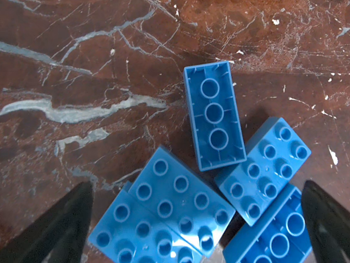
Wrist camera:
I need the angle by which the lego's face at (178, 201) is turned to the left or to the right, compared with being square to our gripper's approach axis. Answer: right by 11 degrees
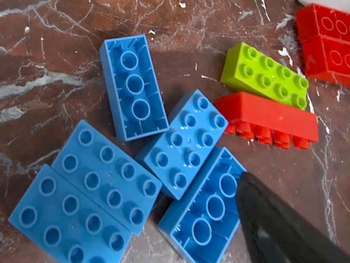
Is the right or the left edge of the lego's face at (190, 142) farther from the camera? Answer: right
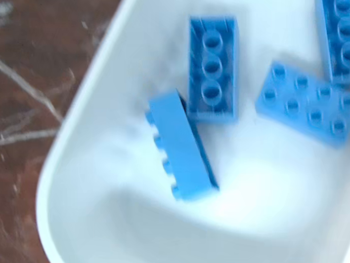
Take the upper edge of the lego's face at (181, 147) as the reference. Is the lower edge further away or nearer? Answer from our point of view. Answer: nearer
